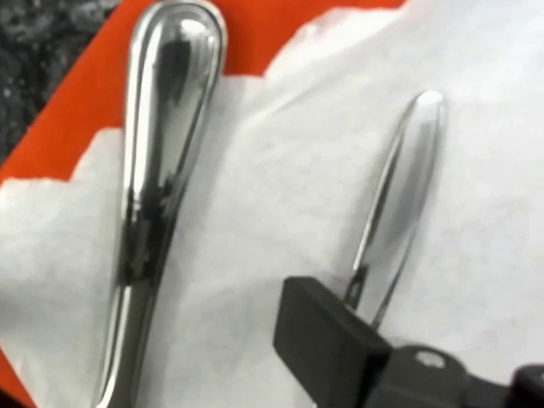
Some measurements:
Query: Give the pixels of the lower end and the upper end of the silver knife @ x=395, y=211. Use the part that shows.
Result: x=362, y=324 and x=429, y=90
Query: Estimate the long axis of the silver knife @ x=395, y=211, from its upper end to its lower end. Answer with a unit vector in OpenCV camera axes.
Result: x=-0.19, y=0.96, z=0.20
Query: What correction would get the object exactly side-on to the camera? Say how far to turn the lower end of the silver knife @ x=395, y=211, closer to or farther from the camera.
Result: turn it closer to the camera by 11°
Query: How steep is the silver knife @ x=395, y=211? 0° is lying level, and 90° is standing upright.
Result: 1°
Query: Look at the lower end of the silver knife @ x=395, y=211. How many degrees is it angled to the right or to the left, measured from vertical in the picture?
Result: to the left by 16°
